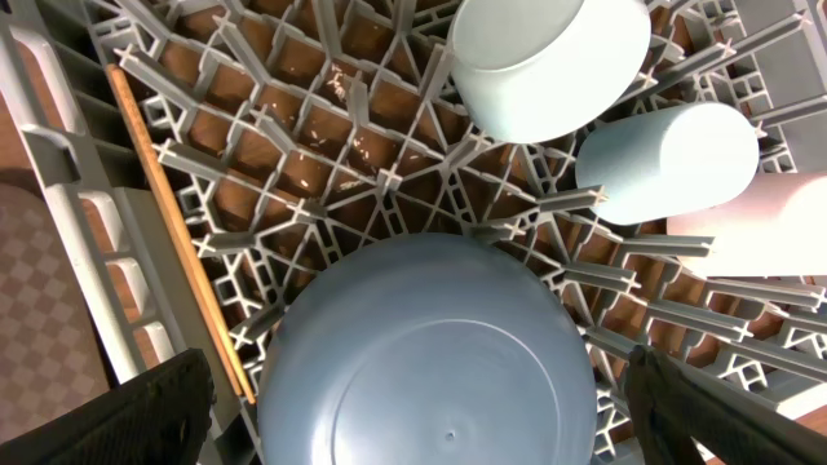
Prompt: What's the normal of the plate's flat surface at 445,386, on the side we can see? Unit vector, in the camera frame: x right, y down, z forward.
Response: (0.14, -0.02, -0.99)

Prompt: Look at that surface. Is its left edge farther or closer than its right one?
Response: closer

